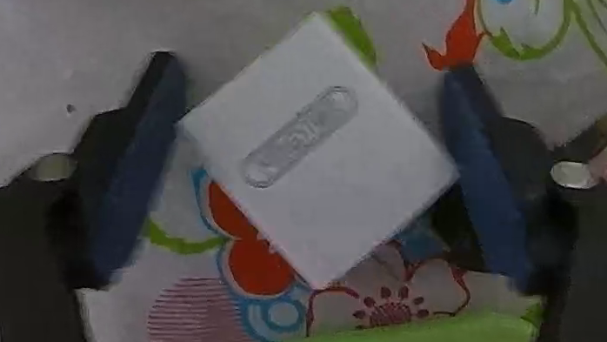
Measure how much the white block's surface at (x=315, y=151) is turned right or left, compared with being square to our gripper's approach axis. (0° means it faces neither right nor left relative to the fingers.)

right by 2 degrees

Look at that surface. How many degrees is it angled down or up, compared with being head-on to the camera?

down by 8 degrees

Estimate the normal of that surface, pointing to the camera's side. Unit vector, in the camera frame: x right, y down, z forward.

x=0.03, y=0.17, z=-0.99

